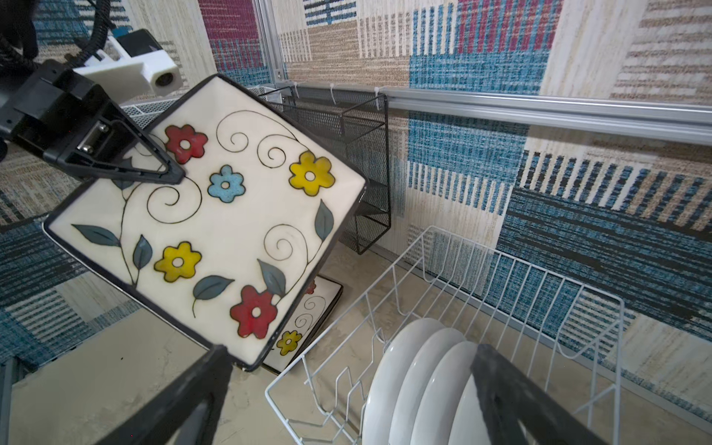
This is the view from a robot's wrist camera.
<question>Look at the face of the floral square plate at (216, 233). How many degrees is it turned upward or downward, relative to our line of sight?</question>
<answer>Upward by 12°</answer>
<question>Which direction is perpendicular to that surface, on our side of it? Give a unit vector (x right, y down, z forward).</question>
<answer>[0.31, -0.24, -0.92]</answer>
